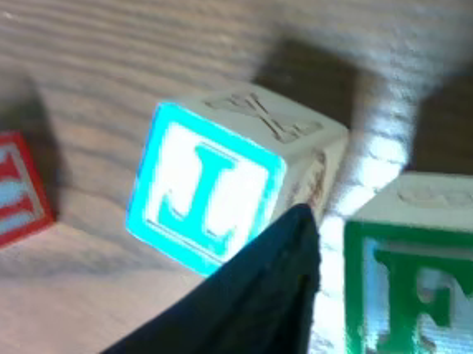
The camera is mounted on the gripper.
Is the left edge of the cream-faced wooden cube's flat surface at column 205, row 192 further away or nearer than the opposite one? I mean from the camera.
Further away.
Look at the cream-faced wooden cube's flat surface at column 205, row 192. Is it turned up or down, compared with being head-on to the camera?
Down.
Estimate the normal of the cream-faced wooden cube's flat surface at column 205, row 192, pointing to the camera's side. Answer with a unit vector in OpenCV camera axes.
[-0.57, 0.23, -0.79]
